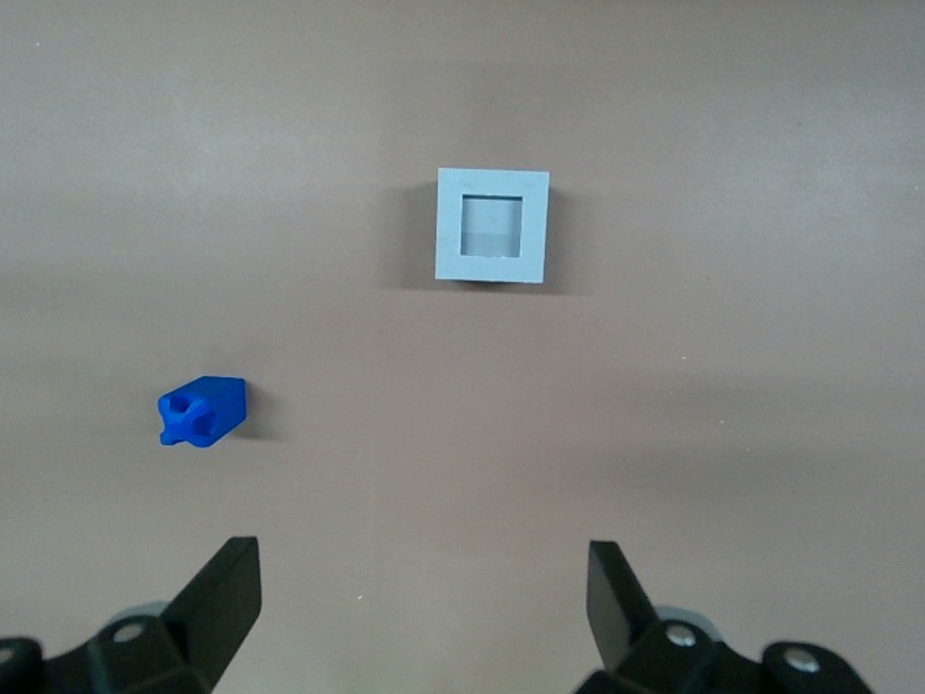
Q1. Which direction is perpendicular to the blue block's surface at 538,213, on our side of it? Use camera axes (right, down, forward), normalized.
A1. x=-0.03, y=0.20, z=-0.98

